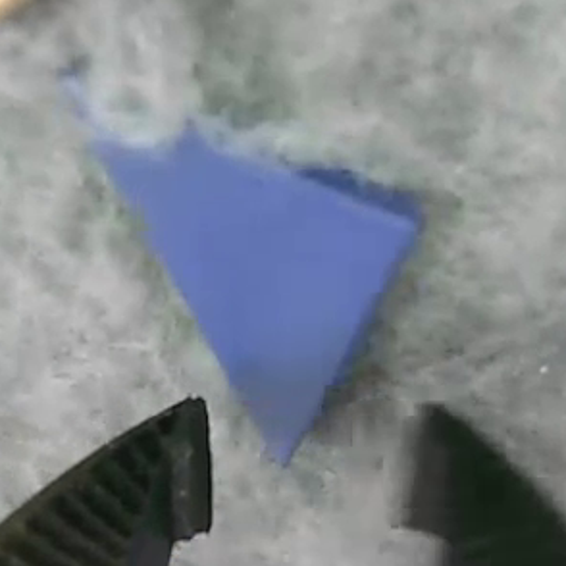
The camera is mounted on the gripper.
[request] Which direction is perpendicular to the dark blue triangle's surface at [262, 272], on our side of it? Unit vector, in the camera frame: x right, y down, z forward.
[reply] (-0.36, 0.42, -0.84)
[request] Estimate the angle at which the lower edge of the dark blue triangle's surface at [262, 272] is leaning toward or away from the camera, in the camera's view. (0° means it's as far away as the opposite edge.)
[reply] 26° away from the camera
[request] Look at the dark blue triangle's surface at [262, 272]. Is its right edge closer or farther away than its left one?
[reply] Closer
